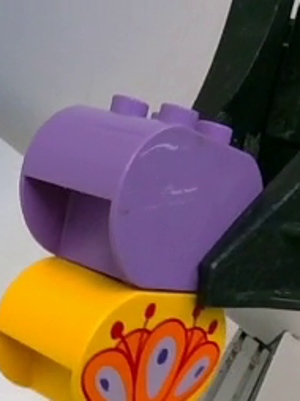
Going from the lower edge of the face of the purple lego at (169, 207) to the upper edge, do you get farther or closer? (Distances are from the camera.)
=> Closer
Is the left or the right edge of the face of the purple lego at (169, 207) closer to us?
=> Left
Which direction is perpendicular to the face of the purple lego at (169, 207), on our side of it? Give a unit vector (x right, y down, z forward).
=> x=0.74, y=0.21, z=-0.64
